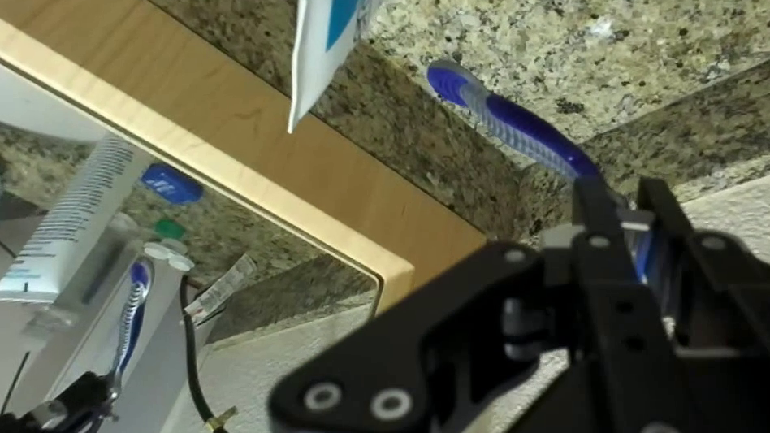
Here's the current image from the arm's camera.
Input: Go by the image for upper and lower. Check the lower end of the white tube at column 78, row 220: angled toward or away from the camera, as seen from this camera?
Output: toward
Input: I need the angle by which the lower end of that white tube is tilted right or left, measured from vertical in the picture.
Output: left by 33 deg
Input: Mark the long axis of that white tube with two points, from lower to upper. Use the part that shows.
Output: column 22, row 305 and column 129, row 143
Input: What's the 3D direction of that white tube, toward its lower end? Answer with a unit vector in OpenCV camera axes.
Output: [-0.25, 0.85, -0.46]
